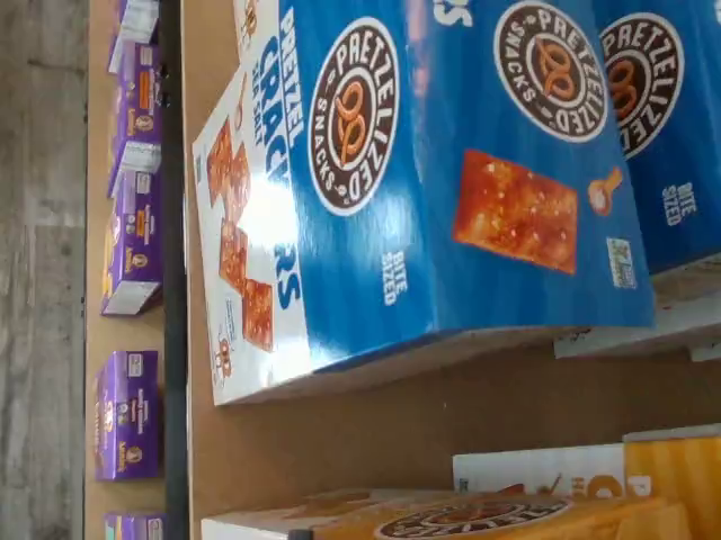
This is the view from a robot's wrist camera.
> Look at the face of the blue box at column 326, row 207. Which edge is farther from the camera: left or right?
the left edge
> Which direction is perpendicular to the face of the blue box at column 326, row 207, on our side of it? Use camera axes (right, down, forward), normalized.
x=-0.88, y=-0.03, z=-0.47
